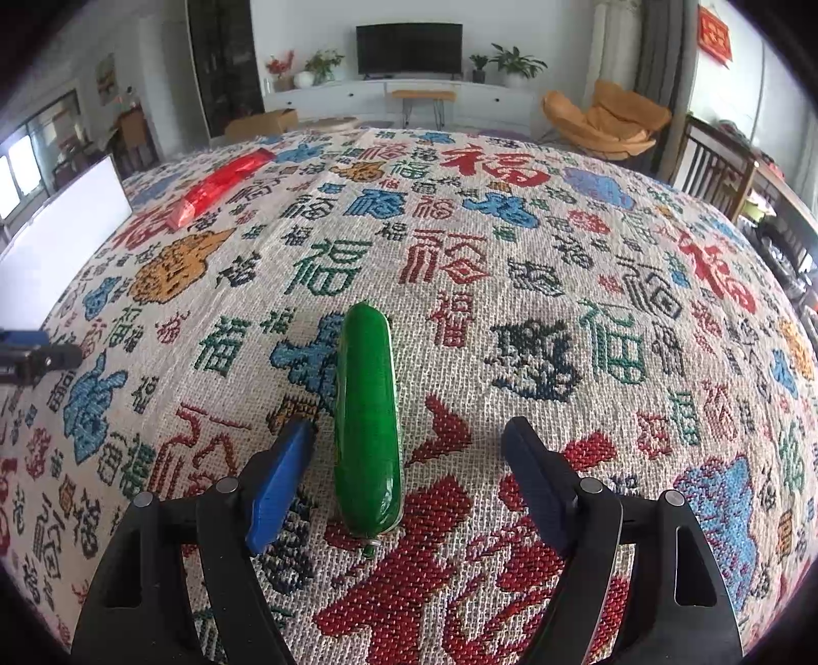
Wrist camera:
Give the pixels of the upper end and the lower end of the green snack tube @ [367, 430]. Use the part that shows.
[366, 302] and [373, 556]
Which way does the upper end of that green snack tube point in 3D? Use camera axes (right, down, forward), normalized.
(-0.08, -0.79, 0.61)
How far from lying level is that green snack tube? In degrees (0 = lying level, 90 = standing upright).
1°
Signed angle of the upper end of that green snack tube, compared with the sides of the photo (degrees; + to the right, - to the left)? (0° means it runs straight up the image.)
-2
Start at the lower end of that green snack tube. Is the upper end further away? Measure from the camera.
yep
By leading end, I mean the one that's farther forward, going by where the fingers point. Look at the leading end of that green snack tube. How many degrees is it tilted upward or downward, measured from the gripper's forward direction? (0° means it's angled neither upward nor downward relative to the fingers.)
up by 39°
